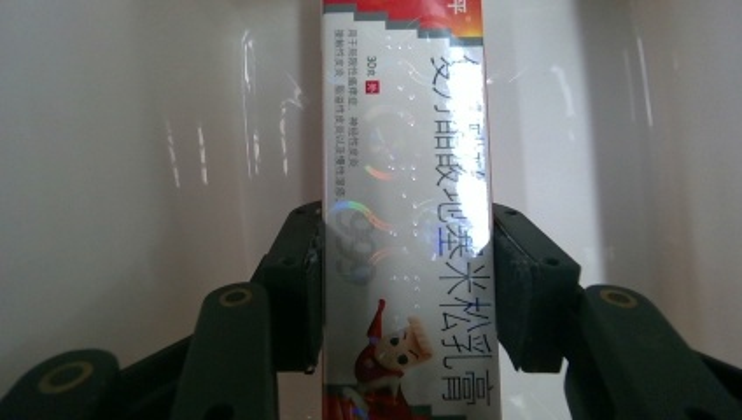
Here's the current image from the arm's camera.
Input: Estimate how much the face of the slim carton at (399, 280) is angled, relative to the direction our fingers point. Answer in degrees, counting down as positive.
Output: -26
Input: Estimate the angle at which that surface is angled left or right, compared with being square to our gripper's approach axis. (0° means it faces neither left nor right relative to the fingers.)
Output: 5 deg left
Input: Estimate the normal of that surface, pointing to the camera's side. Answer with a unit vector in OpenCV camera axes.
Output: [-0.07, -0.15, -0.99]
